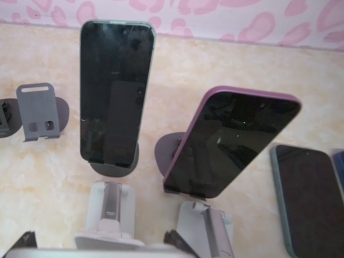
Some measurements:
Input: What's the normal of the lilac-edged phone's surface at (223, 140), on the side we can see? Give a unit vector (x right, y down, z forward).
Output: [0.06, 0.64, -0.77]
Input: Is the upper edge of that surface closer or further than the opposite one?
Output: closer
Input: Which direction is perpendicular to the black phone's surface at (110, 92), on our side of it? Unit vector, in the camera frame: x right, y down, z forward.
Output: [0.16, 0.40, -0.90]
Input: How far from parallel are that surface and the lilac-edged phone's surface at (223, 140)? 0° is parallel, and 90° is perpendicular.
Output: 17 degrees
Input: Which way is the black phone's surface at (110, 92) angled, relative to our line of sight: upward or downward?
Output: downward
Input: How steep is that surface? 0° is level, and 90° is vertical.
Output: 55 degrees
